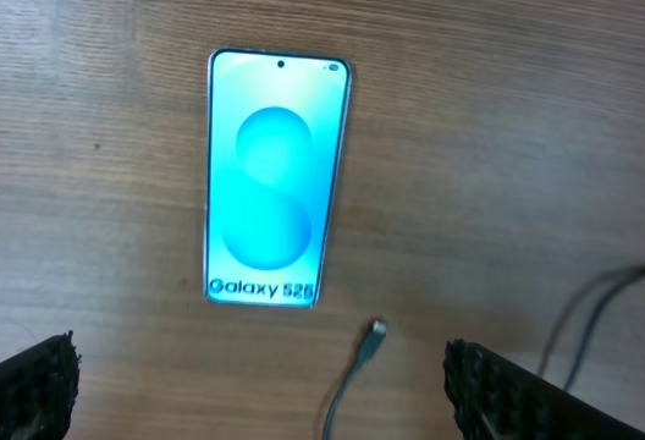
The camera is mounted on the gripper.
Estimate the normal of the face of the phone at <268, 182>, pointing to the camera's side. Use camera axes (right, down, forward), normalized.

x=0.14, y=0.38, z=-0.91

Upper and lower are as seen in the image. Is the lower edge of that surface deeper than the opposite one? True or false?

True.

